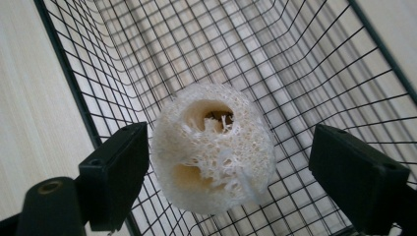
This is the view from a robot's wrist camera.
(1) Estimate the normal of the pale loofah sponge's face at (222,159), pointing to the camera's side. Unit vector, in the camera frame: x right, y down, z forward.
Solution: x=-0.29, y=-0.13, z=-0.95
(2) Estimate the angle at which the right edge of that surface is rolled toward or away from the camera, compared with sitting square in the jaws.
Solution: Toward by 17°.
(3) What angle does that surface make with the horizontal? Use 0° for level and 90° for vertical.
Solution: 12°.
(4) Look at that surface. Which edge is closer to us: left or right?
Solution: Right.
